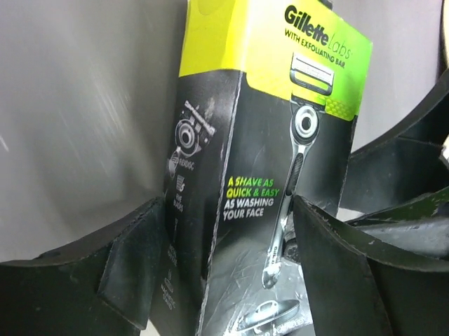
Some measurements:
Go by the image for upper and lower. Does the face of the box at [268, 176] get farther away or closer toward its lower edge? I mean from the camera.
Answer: Farther away.
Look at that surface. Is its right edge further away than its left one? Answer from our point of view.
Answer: Yes.
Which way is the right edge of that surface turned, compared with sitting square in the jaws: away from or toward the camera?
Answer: Away.
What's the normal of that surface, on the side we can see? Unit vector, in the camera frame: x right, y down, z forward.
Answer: [0.61, 0.16, -0.77]
